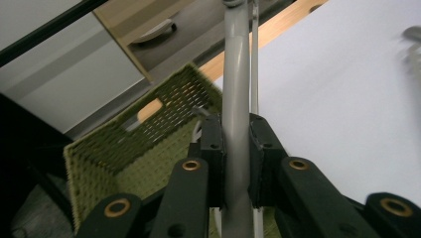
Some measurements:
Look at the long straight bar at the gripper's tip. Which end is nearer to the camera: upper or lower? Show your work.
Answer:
Ends: upper (236, 2); lower (237, 237)
Axis, lower to upper (right, down, forward): x=0.03, y=-0.95, z=0.30
Result: lower
